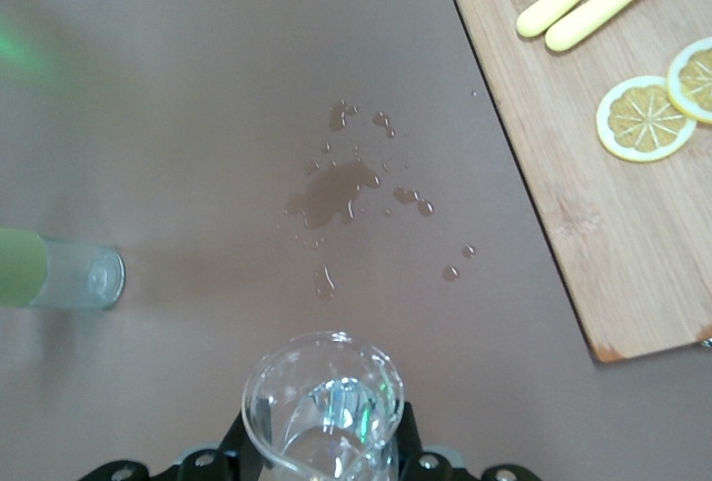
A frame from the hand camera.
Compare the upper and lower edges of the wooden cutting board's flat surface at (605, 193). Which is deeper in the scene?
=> the upper edge
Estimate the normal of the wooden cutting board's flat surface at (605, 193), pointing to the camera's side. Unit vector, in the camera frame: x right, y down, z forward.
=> x=-0.37, y=-0.17, z=-0.91
